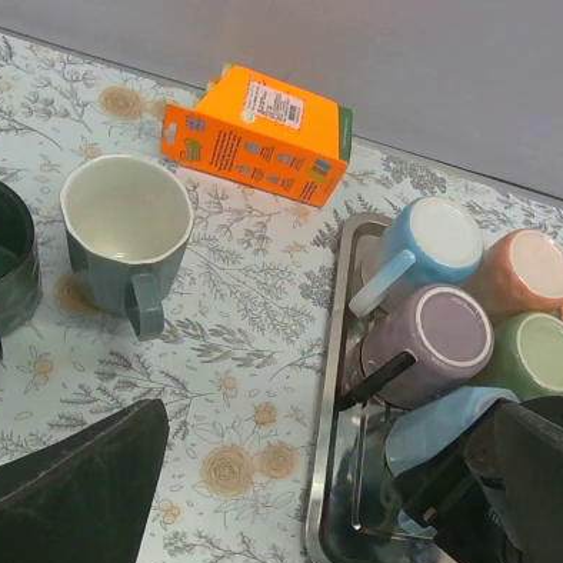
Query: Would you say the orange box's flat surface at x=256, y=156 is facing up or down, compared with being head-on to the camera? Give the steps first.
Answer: Normal (right, down, forward): (-0.12, 0.85, -0.52)
Result: Down
